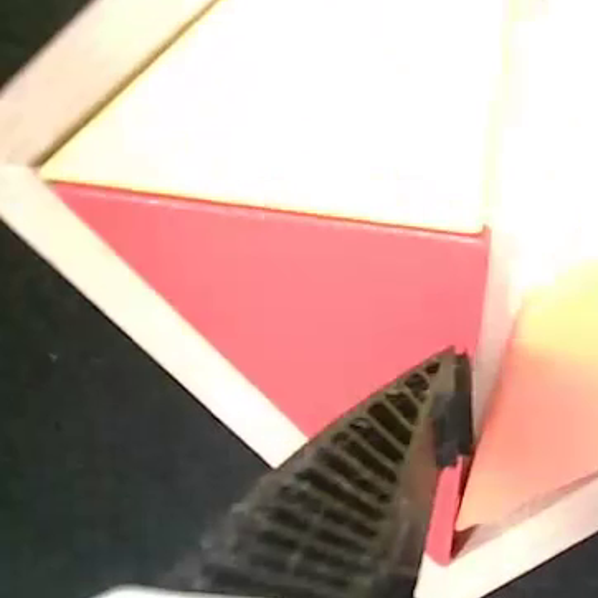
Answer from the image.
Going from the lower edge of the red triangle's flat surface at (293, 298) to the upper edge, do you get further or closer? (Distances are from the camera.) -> Closer.
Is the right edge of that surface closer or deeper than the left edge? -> Closer.
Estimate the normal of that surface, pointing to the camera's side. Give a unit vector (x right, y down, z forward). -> [-0.26, 0.42, -0.87]
